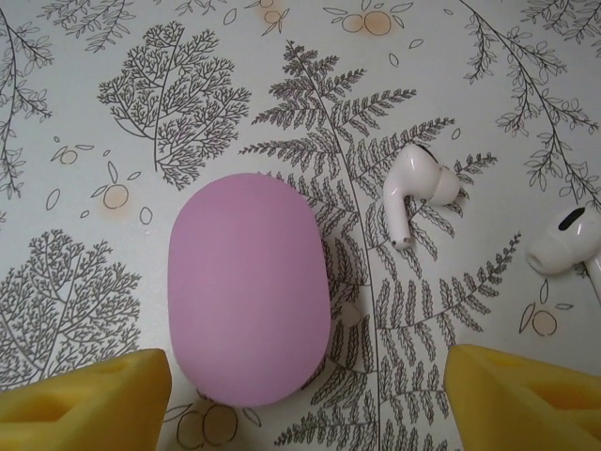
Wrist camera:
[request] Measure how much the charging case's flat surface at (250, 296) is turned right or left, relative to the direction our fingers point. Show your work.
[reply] Normal (right, down, forward): x=-0.01, y=-0.32, z=-0.95
Fingers: x=0.00, y=-0.42, z=0.91
Result: 0°
